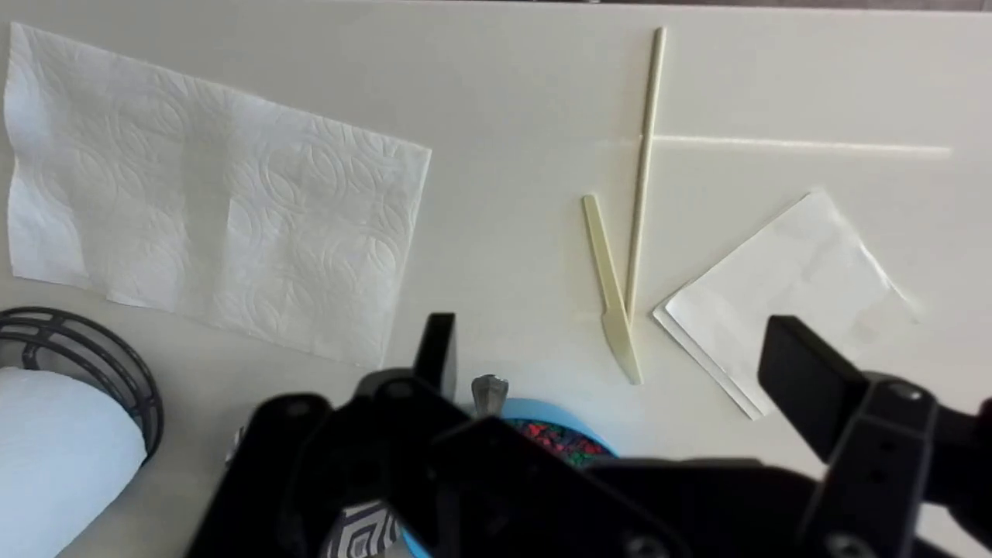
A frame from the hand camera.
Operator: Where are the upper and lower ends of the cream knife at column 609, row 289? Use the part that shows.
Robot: column 588, row 194 and column 631, row 385
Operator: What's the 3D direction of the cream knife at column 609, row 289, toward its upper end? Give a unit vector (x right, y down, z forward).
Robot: x=-0.27, y=-0.90, z=-0.33
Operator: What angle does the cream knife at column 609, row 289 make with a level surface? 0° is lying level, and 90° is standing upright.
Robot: 0°
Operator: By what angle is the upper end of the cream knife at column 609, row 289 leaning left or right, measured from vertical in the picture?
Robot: Left by 13°
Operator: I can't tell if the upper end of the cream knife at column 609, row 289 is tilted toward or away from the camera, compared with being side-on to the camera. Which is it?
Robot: Toward
